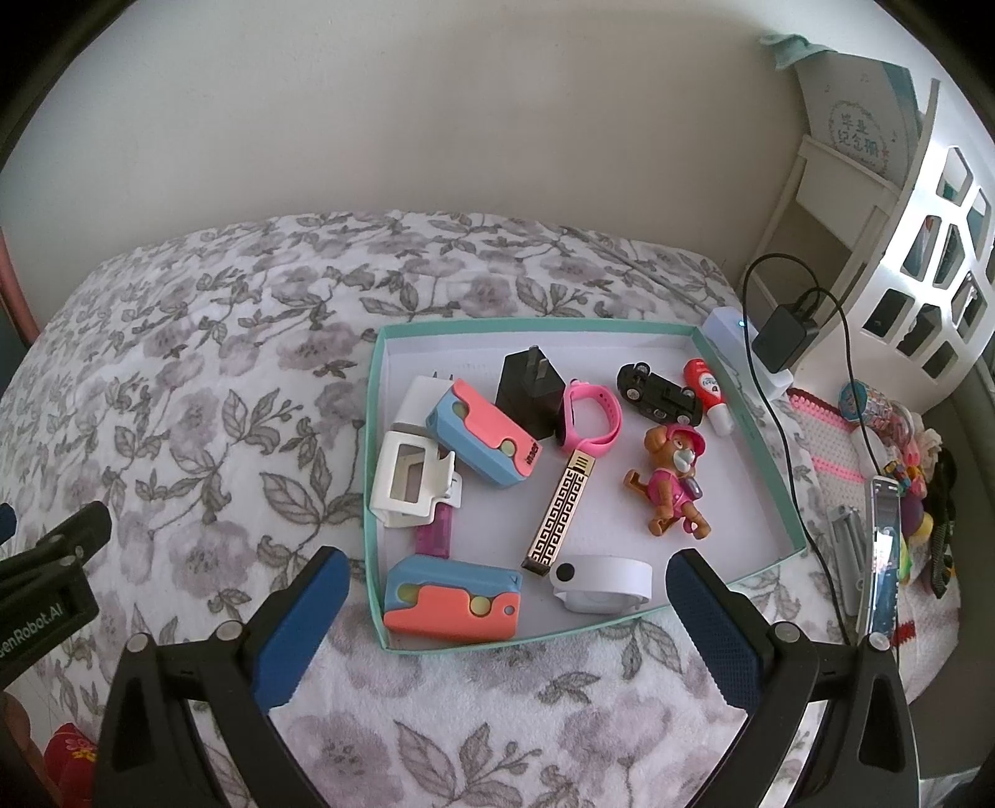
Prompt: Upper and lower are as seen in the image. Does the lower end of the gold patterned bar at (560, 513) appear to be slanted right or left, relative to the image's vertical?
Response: Left

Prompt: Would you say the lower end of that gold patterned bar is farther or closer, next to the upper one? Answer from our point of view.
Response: Closer

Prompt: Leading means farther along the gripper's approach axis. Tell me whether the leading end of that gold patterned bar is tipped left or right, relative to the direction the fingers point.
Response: Right

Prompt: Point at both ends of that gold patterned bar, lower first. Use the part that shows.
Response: (534, 572) and (584, 453)

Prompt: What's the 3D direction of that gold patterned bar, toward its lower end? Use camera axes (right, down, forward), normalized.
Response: (-0.42, 0.69, -0.58)

